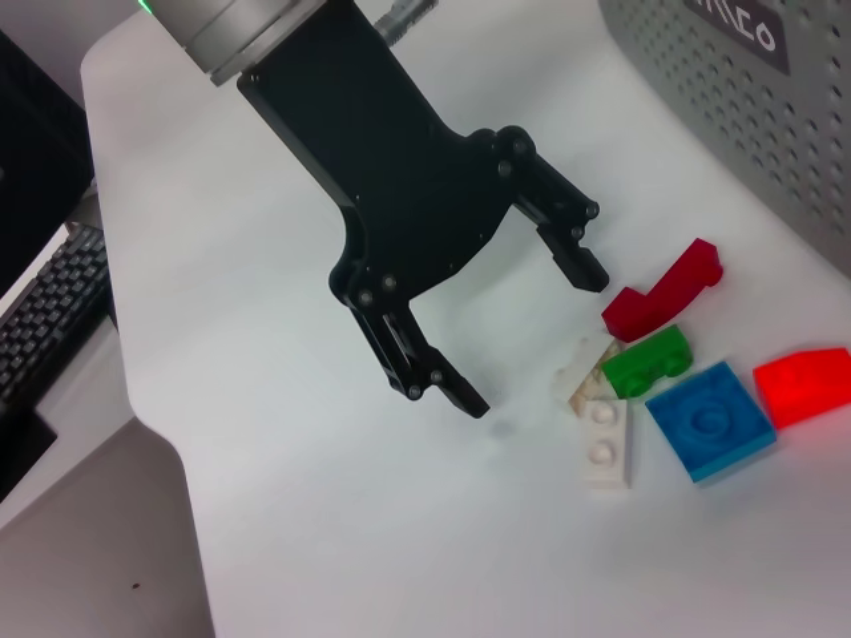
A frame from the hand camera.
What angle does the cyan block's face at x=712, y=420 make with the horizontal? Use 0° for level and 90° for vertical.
1 degree
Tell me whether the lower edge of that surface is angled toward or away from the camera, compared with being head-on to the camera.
Toward
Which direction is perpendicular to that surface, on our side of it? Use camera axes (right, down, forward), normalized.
x=-0.42, y=-0.48, z=-0.77
